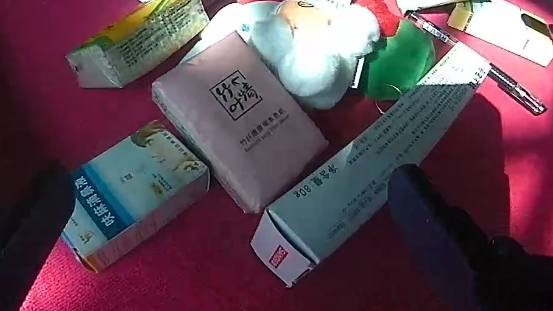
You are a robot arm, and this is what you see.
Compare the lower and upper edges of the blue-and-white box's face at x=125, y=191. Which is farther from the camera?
the upper edge
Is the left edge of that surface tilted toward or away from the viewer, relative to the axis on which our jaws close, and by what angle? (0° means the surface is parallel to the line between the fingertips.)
5 degrees toward the viewer
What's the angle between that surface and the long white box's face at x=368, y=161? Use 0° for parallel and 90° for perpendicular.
2 degrees
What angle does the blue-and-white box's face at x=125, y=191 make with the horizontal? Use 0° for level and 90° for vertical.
1 degree
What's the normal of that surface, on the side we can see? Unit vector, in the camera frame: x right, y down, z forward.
x=0.18, y=-0.54, z=-0.82
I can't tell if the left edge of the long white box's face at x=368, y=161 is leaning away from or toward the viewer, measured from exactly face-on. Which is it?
toward the viewer
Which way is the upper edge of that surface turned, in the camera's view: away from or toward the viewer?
away from the viewer
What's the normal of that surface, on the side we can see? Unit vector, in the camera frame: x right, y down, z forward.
x=0.18, y=-0.51, z=-0.84
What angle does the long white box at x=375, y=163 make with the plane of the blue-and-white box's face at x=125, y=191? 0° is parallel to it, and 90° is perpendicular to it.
2 degrees
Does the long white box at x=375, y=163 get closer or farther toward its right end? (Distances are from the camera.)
farther
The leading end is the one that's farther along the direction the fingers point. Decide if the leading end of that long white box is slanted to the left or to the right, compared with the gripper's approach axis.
to the right
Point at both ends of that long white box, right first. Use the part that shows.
x=476, y=51 and x=260, y=260
